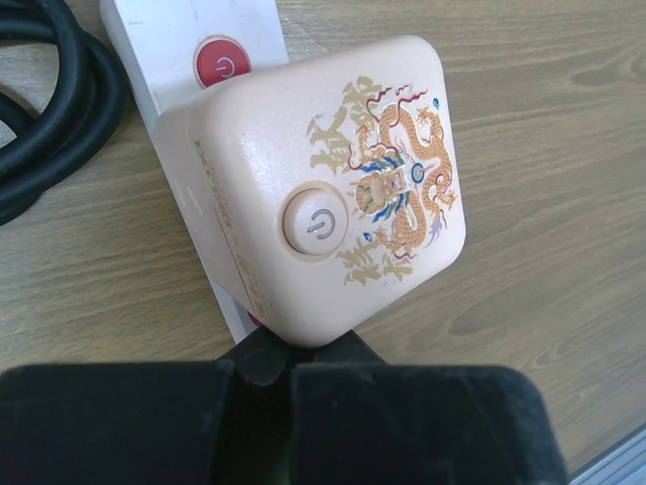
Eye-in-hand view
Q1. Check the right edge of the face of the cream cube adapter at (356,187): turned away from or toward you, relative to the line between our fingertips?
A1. away

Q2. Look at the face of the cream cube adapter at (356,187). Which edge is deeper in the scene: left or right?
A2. right

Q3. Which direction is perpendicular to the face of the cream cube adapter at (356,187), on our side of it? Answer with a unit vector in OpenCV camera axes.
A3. (0.49, 0.13, -0.86)

